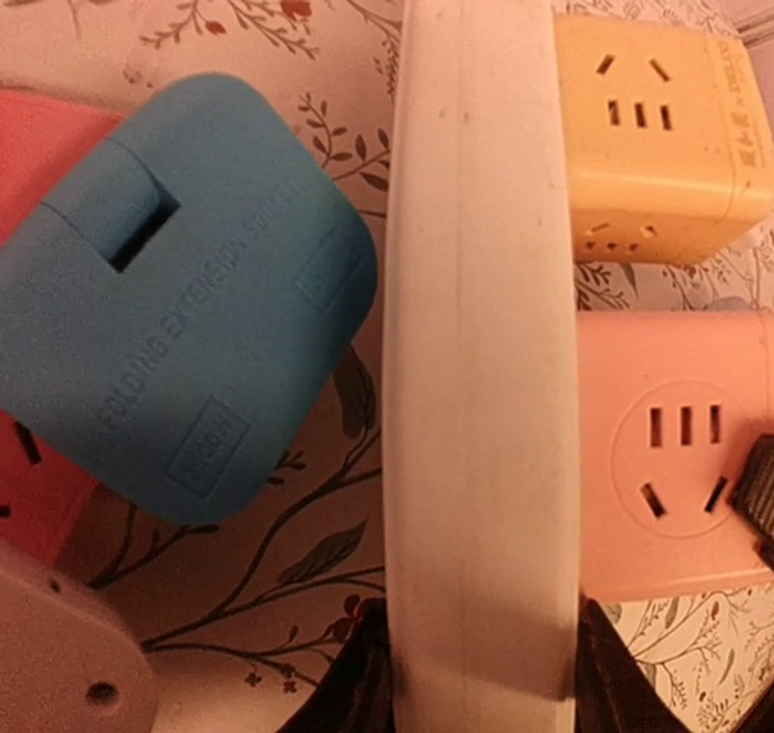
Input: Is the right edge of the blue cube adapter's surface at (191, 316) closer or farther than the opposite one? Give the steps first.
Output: Normal (right, down, forward): (0.63, 0.01, -0.78)
Result: Farther.
